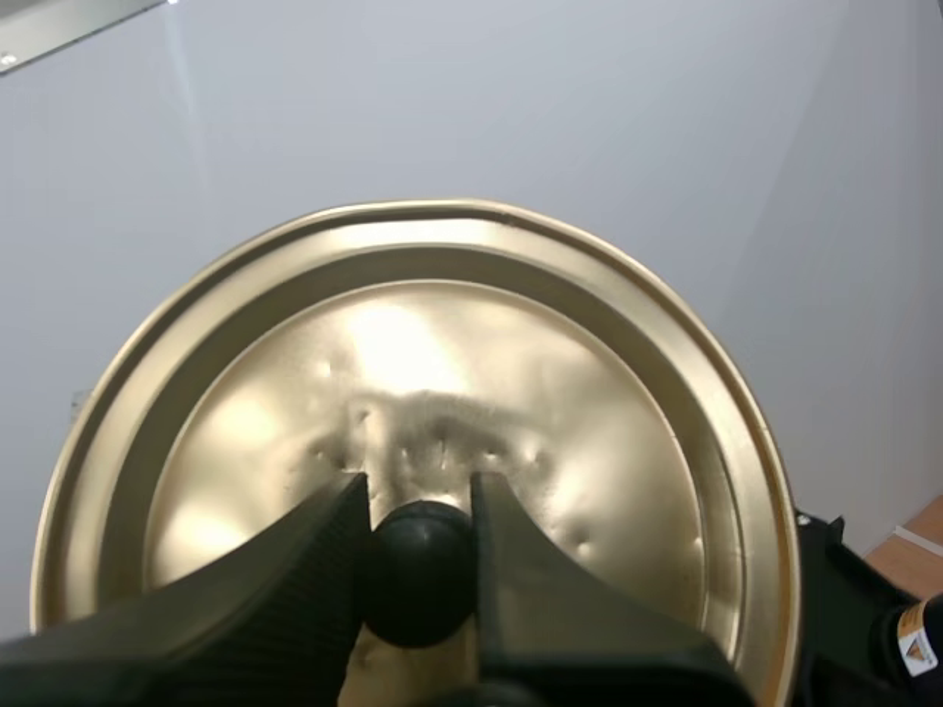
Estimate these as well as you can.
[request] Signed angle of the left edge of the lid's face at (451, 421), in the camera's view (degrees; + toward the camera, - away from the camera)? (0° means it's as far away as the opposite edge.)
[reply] -5
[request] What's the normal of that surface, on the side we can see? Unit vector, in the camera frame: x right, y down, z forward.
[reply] [-0.05, -0.17, -0.98]
